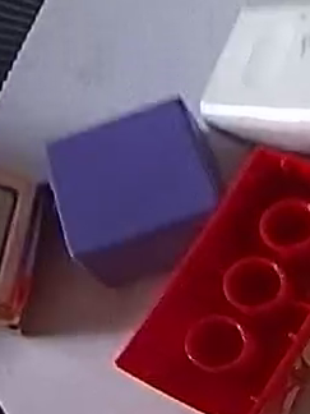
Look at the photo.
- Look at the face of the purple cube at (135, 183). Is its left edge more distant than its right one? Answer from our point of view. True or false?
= True.
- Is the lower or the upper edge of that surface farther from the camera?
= Upper.
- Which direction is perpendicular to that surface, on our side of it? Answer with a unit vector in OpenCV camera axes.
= x=-0.37, y=-0.41, z=-0.83
